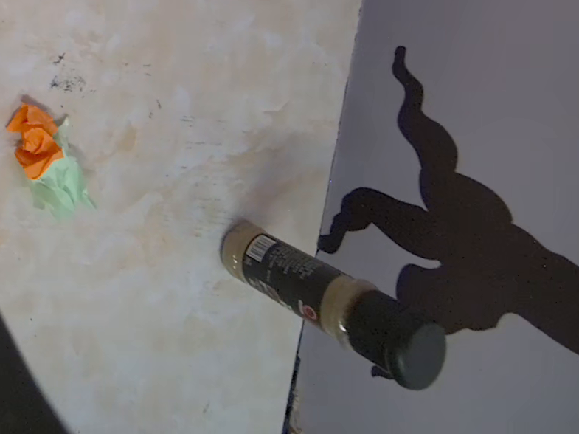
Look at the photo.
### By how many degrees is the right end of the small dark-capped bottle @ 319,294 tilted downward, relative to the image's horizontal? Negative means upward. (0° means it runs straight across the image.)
31

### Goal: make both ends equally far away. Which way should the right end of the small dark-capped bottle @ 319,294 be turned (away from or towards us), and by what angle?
turn it 29° away from us

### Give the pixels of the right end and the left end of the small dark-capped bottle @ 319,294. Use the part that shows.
441,368 and 224,237

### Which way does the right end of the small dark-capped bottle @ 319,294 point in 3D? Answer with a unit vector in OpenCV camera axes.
x=0.78, y=0.34, z=-0.52

